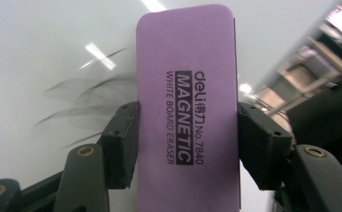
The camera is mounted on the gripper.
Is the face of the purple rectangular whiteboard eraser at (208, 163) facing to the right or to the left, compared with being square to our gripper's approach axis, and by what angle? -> to the left by 13°
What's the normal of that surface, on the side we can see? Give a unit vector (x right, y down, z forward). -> (-0.20, 0.02, -0.98)
